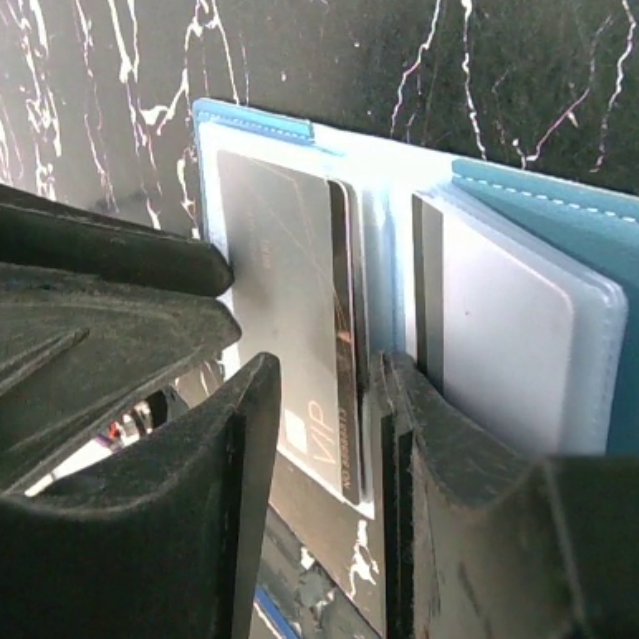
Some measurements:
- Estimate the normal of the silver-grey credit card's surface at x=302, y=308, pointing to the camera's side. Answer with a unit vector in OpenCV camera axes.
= [-0.80, 0.31, -0.51]
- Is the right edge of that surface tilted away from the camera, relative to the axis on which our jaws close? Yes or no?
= no
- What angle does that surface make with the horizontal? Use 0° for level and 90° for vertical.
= 2 deg
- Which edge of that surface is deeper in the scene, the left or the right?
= left
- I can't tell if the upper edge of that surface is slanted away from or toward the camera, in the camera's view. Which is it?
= toward
